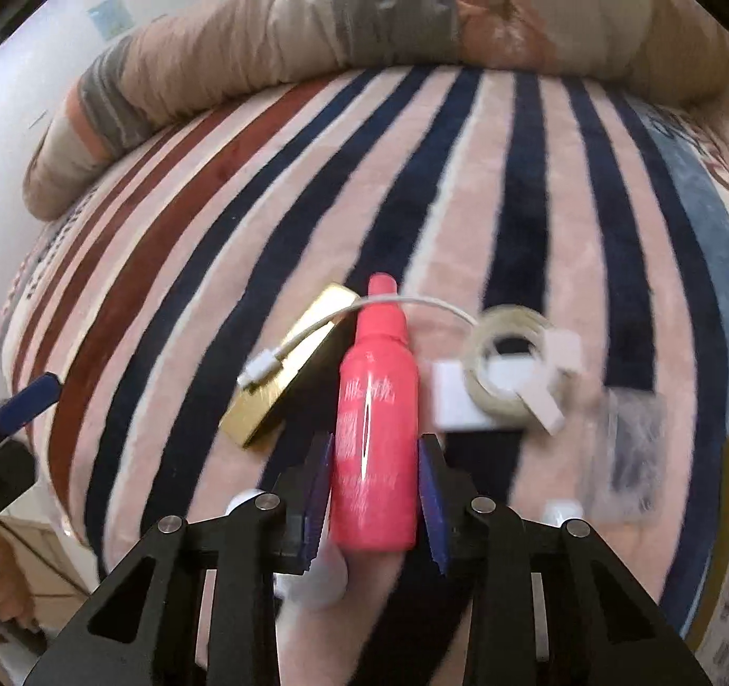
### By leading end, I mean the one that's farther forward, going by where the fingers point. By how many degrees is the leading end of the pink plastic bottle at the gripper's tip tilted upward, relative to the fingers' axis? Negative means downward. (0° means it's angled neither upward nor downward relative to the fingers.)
48

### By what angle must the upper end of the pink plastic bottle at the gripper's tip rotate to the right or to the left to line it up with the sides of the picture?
turn it 3 degrees left

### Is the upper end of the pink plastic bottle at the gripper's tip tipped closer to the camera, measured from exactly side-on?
no

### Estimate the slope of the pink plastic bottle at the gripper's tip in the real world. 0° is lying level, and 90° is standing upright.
4 degrees

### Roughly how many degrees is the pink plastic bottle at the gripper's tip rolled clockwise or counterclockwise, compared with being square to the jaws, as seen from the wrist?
5 degrees CW

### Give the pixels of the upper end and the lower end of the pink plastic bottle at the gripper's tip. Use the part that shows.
(383, 303) and (368, 553)

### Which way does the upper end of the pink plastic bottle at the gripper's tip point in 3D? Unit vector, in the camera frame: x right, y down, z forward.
(0.07, -0.87, 0.49)

